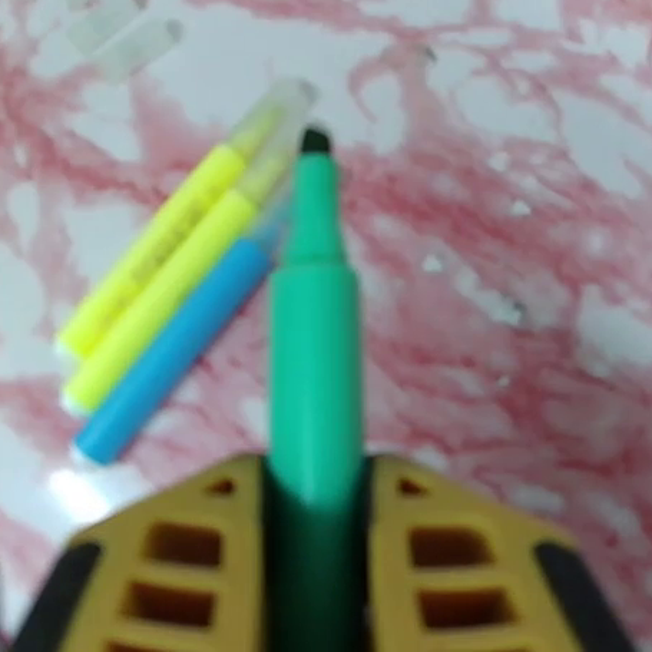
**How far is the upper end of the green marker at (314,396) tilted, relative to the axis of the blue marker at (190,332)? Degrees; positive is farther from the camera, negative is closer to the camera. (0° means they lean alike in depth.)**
4

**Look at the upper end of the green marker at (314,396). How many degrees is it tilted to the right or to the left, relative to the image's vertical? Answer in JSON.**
{"direction": "right", "degrees": 1}

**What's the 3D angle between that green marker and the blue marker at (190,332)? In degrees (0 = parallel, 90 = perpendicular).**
37 degrees

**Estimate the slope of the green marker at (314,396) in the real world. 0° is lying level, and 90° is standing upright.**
0 degrees

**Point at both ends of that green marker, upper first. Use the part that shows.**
(318,128) and (312,651)

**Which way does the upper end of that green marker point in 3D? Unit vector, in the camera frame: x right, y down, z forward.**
(0.01, -0.98, 0.21)

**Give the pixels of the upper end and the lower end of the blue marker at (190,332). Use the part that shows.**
(297,201) and (87,460)

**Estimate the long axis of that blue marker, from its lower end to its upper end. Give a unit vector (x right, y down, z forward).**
(0.60, -0.79, 0.12)

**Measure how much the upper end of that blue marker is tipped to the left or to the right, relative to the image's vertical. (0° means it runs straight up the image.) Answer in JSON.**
{"direction": "right", "degrees": 39}

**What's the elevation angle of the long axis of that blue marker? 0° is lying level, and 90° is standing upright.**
2 degrees

